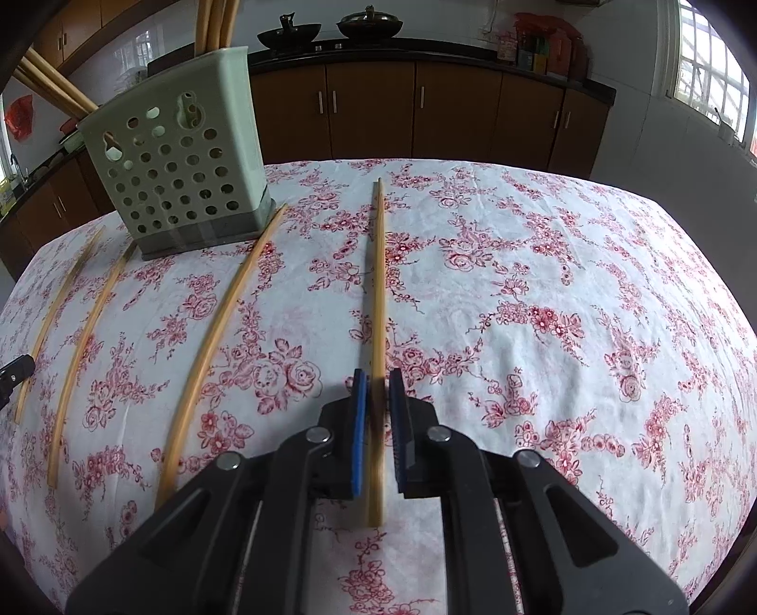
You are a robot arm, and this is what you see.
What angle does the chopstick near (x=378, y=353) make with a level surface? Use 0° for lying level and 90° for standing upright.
0 degrees.

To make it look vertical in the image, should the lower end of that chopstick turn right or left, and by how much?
Turn it 1 degree right.

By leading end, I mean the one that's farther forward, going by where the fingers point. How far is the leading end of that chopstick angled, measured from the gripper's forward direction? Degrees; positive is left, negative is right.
-1

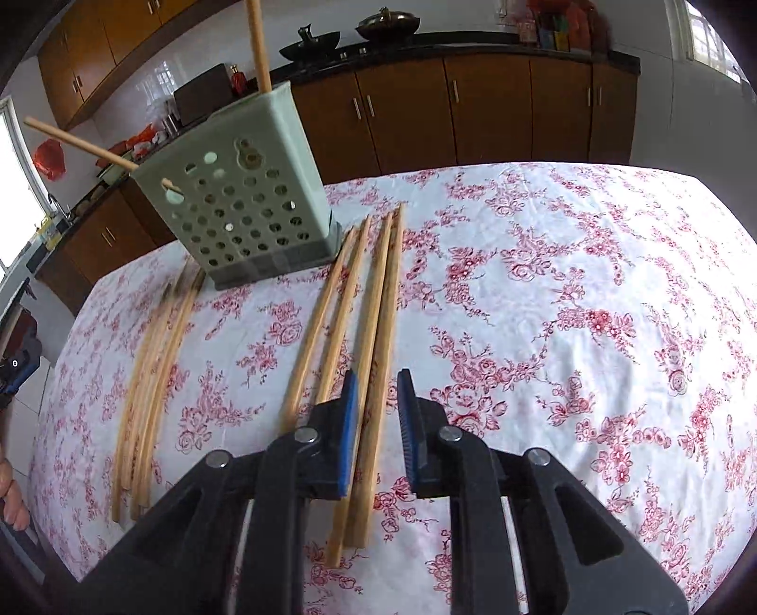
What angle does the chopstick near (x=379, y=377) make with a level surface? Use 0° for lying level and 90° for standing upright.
0 degrees.

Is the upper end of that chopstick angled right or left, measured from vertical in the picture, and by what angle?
8 degrees right.

